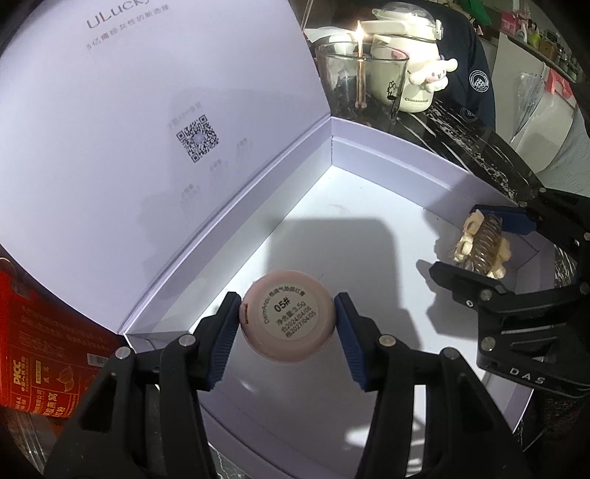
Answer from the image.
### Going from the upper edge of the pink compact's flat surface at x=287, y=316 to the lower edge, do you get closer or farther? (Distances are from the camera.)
closer

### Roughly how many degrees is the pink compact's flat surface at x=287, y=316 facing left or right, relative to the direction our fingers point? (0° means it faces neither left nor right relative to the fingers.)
5 degrees right

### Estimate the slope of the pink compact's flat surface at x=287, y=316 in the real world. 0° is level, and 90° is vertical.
13 degrees

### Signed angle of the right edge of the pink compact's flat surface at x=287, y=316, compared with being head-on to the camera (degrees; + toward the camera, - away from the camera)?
-4

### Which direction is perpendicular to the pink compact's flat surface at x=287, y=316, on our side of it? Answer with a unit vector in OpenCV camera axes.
x=0.10, y=-0.46, z=-0.88

